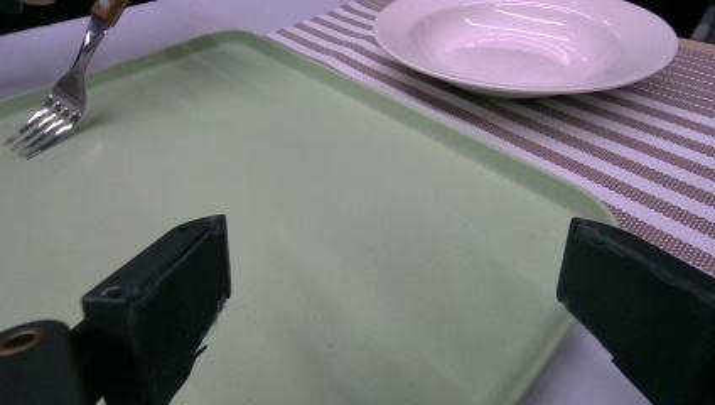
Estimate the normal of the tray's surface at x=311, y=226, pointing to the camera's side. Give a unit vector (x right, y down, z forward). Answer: x=-0.07, y=-0.70, z=-0.71
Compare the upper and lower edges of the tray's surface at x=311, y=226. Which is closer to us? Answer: The lower edge
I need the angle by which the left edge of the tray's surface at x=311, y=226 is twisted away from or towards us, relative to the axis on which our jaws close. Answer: Away from us by 4°
